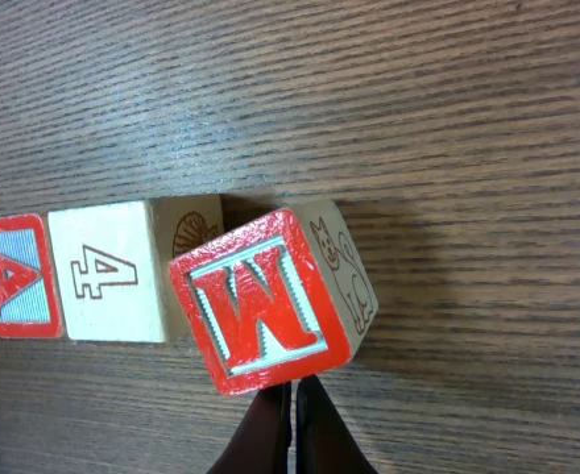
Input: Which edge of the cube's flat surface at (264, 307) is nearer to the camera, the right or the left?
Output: The right edge.
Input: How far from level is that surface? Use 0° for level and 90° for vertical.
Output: 4°.
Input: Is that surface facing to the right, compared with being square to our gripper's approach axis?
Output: No.
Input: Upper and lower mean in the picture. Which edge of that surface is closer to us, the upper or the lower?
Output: The upper edge.
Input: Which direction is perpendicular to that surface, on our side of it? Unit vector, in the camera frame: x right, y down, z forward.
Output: (-0.28, 0.11, -0.95)
